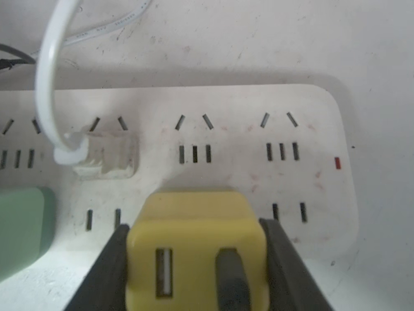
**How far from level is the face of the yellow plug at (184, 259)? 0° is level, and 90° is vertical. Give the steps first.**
Normal (right, down, forward): [0.10, 0.05, -0.99]
Up: [0.16, 0.14, -0.98]
Result: 6 deg

